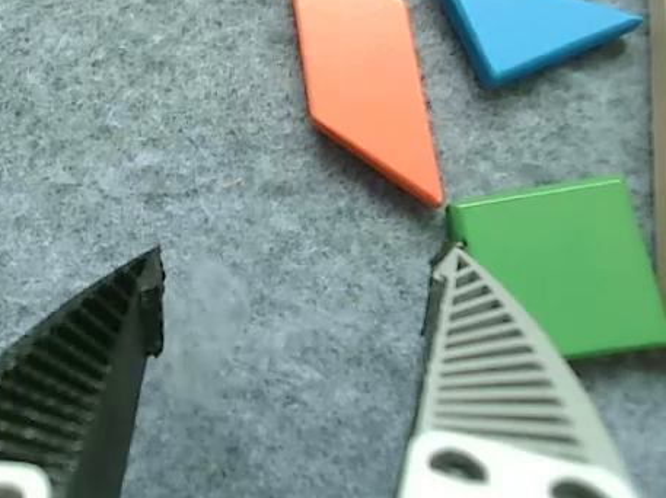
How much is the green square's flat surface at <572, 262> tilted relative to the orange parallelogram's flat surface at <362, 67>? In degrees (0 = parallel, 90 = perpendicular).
0 degrees
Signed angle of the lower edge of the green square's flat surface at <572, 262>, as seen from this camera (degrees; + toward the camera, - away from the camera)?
5
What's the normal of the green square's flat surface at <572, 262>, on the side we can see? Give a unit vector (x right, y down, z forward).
[0.02, -0.09, -1.00]
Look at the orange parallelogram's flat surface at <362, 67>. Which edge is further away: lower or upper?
upper
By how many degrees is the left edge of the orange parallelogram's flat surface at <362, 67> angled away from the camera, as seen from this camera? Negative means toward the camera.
-4
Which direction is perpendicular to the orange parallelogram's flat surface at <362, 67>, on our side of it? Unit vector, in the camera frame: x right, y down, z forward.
[0.02, -0.09, -1.00]
